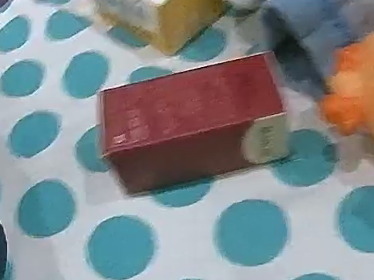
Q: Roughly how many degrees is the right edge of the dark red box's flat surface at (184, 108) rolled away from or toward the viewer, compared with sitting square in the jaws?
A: 8 deg toward the viewer
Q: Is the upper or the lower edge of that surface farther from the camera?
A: the upper edge
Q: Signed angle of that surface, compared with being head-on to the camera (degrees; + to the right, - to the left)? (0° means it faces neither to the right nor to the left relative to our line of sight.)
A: -11
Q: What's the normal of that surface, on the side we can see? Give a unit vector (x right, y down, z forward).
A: [-0.15, -0.51, -0.84]
